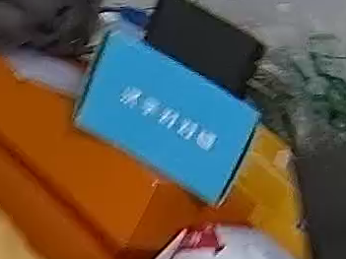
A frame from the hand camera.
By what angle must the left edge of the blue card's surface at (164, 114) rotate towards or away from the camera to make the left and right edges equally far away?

0°

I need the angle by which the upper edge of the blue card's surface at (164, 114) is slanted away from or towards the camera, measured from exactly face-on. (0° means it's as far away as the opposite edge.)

5° towards

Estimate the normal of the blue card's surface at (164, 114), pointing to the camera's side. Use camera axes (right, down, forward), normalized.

x=0.01, y=0.11, z=-0.99

